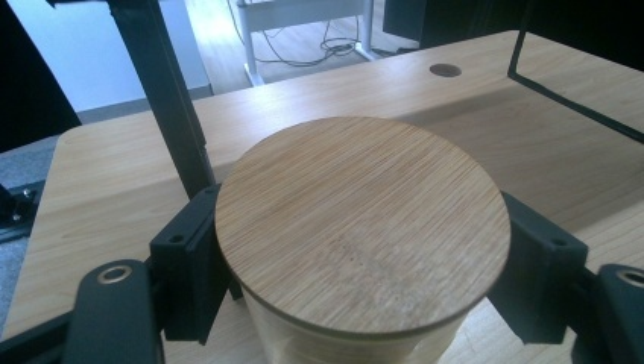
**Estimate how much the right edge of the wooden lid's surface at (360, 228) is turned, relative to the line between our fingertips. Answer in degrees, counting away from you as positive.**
0

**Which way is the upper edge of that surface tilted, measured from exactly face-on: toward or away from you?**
Away

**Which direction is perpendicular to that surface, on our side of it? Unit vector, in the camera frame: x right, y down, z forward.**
[0.01, -0.72, -0.69]

